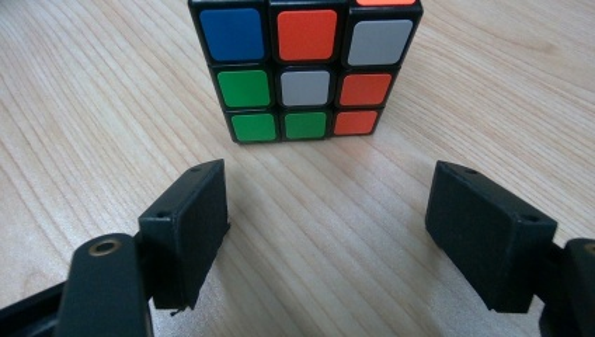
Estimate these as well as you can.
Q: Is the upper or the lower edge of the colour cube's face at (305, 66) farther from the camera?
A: lower
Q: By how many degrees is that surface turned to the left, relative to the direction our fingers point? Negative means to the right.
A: -4
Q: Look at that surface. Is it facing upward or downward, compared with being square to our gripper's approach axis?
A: down
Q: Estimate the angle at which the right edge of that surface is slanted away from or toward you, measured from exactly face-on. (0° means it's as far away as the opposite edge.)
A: 5 degrees away
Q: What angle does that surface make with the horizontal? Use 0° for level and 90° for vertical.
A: 88 degrees
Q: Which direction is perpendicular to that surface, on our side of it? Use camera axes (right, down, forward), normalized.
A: x=0.05, y=0.86, z=-0.51
